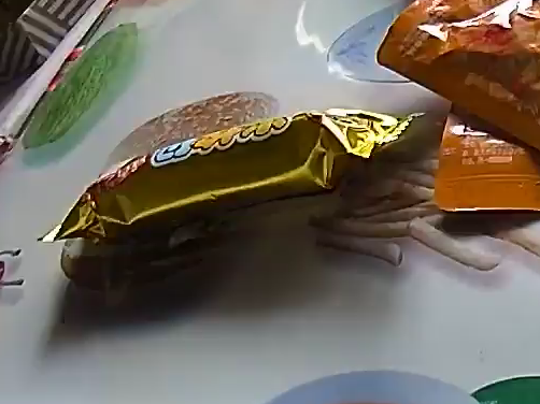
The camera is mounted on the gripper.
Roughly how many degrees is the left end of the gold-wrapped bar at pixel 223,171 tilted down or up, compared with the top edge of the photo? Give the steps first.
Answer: Ends: left 40,232; right 414,123
Result: 16 deg down.
